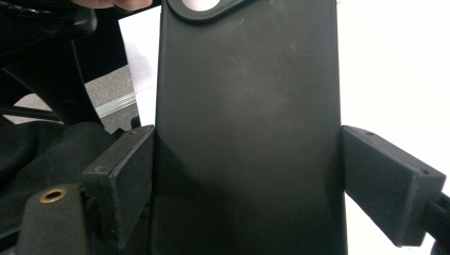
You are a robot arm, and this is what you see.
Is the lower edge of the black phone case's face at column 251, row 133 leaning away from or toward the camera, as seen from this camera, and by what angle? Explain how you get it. Normal (right, down, forward): (-0.04, -0.10, -0.99)
Result: 4° toward the camera
